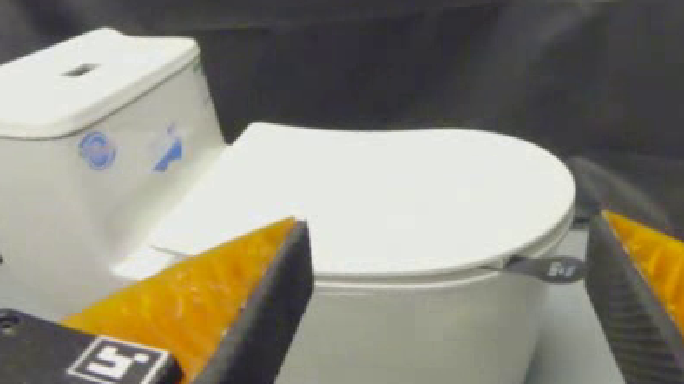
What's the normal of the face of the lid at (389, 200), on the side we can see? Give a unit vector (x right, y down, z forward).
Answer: (-0.14, -0.82, -0.55)
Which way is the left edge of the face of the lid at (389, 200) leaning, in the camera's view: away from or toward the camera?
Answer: Away from the camera
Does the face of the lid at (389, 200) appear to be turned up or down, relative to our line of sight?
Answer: Up
